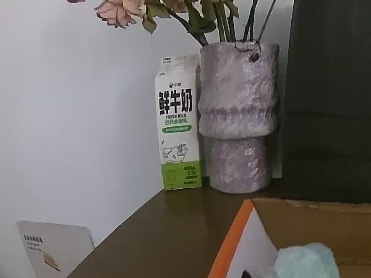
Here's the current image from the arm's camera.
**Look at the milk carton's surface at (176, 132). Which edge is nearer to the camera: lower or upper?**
Upper.

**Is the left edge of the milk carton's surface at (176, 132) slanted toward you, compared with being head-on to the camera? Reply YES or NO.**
NO

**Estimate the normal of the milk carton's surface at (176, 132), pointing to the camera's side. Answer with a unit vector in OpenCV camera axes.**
(-0.21, 0.17, -0.96)

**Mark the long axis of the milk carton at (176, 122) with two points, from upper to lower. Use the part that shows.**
(174, 56) and (183, 189)

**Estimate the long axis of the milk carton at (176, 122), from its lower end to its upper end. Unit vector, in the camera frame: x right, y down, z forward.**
(-0.11, -0.98, -0.14)

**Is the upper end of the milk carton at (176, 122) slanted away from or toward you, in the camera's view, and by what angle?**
5 degrees toward.

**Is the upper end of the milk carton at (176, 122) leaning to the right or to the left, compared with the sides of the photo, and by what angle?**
4 degrees left.

